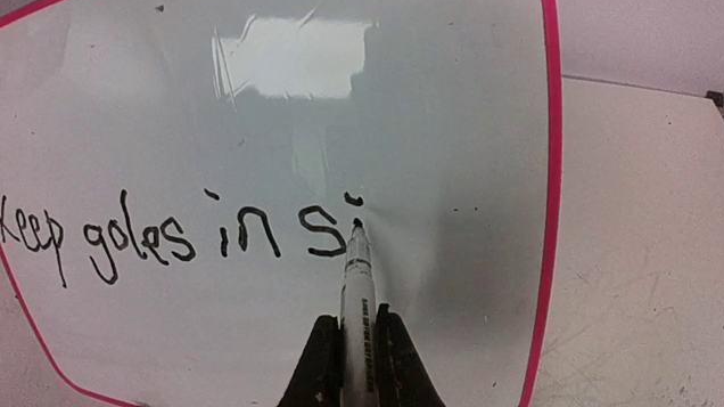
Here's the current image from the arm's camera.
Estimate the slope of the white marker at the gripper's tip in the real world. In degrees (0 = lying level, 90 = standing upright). 30°
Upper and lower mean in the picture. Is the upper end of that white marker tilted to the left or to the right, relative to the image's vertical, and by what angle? right by 1°
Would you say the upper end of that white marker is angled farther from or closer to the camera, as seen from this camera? farther
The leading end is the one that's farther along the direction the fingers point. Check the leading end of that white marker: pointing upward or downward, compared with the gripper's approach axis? down
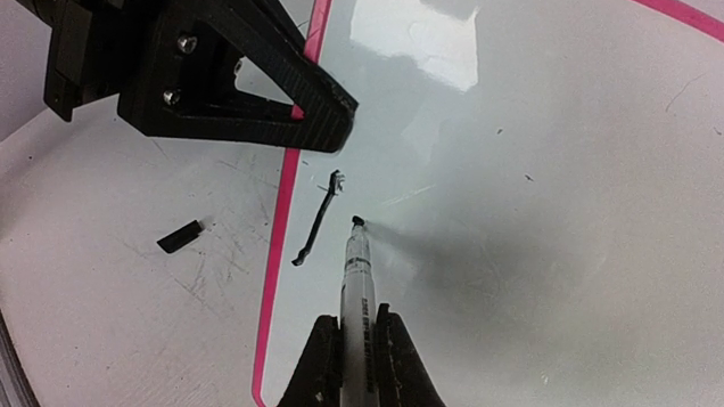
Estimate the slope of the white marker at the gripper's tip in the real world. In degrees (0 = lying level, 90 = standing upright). 30°
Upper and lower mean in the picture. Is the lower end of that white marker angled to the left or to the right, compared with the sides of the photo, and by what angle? 0°
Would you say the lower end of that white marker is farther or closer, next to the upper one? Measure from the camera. closer
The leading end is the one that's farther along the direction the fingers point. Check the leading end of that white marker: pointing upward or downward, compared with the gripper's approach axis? down
